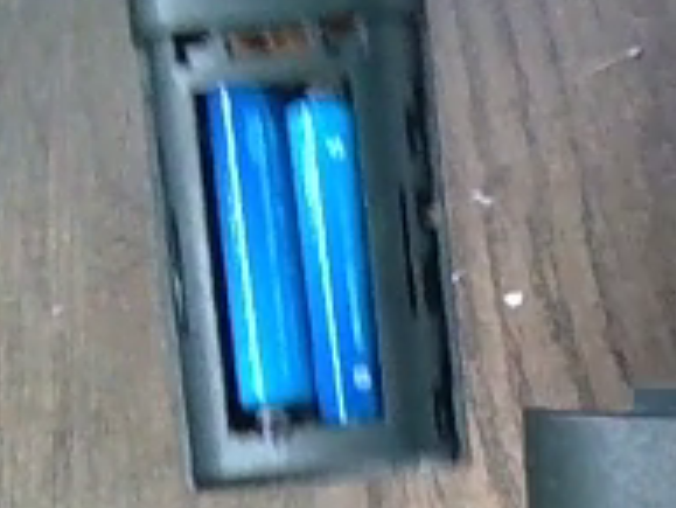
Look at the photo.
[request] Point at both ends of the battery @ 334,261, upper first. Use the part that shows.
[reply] 315,92 and 353,423
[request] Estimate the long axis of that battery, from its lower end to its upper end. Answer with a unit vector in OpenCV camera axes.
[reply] x=-0.08, y=-0.99, z=0.15
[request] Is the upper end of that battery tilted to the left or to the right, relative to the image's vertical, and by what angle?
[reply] left by 7°
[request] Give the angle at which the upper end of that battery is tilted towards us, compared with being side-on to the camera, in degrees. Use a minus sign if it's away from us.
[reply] -9
